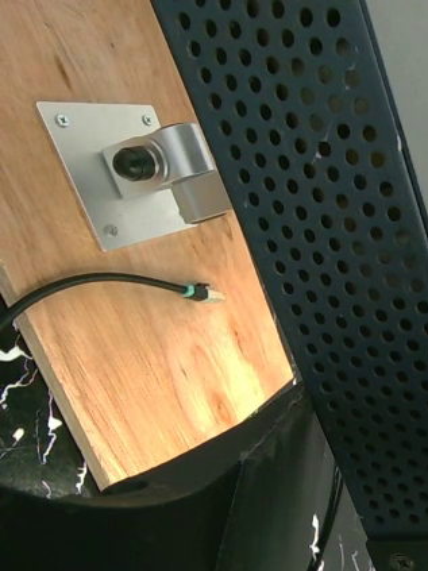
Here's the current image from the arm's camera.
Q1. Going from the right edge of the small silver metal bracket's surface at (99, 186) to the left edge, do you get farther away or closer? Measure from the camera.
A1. Closer

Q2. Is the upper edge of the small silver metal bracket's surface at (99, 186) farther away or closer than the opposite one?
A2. Farther away

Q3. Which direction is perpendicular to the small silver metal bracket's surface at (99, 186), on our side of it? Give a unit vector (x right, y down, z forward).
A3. (0.73, -0.19, -0.66)

